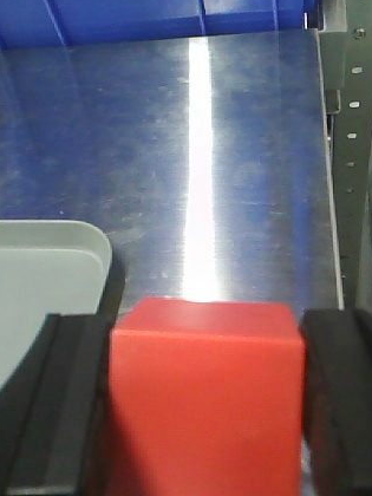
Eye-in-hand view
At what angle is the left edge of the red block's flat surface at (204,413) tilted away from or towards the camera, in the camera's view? 0 degrees
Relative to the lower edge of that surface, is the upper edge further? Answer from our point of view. nope
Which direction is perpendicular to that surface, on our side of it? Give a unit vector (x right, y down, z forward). x=-0.04, y=0.17, z=-0.98
